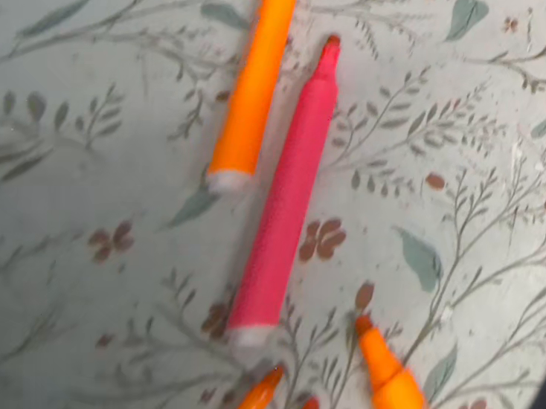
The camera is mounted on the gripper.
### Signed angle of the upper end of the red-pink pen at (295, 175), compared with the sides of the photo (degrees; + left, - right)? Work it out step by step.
Ends: upper (334, 35); lower (246, 346)
Result: -16

